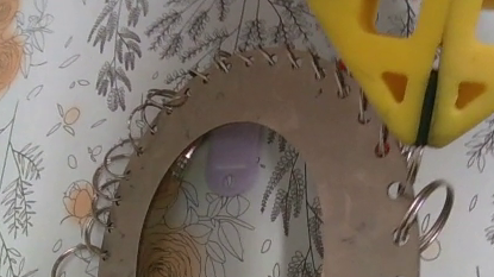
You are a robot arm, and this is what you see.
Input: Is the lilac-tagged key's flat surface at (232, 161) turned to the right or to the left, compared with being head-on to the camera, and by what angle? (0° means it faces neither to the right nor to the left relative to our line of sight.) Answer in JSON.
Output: {"direction": "left", "degrees": 24}
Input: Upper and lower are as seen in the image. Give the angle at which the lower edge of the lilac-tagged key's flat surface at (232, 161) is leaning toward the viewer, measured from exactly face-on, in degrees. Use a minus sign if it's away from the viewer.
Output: 19
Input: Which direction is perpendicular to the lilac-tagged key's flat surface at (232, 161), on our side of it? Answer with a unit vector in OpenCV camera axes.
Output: (-0.37, -0.34, -0.87)
